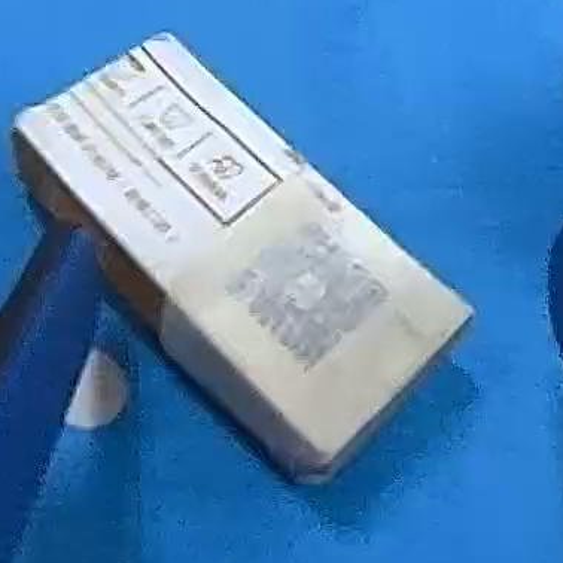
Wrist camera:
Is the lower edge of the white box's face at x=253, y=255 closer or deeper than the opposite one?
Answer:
closer
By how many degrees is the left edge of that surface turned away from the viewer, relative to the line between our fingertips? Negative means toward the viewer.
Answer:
-9
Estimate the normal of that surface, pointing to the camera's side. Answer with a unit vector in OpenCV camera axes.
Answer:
x=0.12, y=-0.36, z=-0.93
